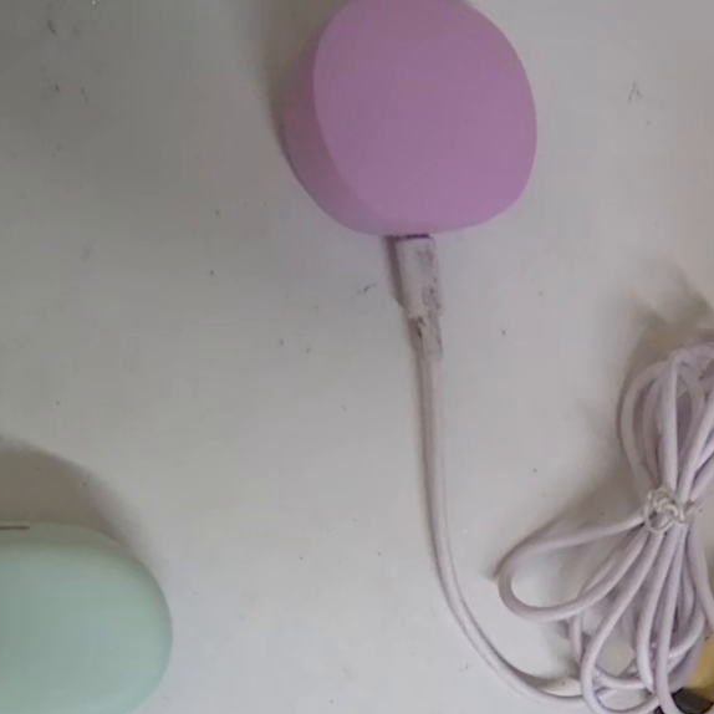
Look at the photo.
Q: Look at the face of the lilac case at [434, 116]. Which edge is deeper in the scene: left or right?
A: Right.
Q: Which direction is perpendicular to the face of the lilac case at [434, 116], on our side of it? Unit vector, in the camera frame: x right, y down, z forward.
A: (0.43, -0.07, -0.90)
